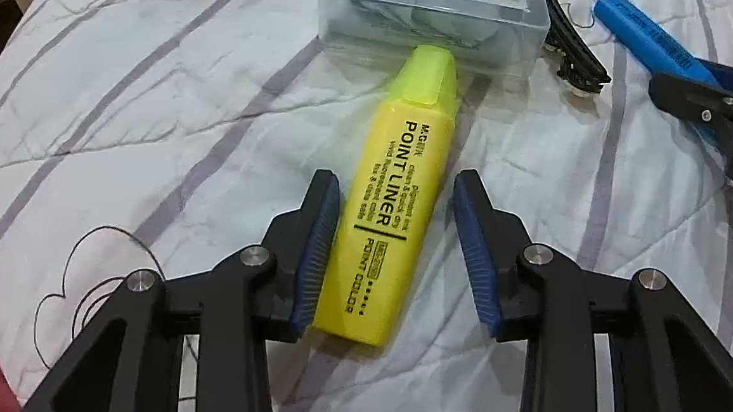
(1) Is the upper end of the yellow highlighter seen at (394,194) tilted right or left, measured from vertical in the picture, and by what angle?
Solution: 17 degrees right
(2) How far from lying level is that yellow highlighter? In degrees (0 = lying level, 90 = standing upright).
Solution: 8 degrees
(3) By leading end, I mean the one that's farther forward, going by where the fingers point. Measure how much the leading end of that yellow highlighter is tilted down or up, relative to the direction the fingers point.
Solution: 41 degrees up
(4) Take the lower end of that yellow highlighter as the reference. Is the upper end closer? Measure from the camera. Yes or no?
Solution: no
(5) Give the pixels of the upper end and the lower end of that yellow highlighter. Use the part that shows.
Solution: (437,47) and (348,338)
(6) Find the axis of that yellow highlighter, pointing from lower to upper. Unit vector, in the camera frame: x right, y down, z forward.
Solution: (0.30, -0.92, 0.23)
